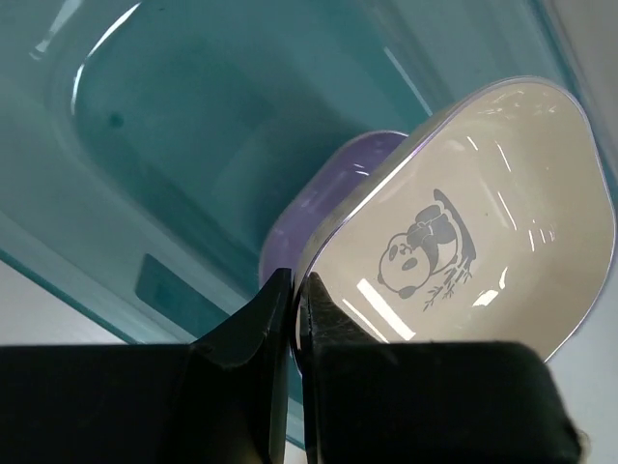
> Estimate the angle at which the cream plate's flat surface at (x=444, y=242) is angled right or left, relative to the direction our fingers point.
Right by 20°.
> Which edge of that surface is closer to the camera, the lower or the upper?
Upper.
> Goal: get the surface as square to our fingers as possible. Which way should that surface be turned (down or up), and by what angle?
Turn it down by 36°.
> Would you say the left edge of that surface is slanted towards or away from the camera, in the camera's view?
Towards.
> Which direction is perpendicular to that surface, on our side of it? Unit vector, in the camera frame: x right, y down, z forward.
[0.27, 0.24, -0.93]
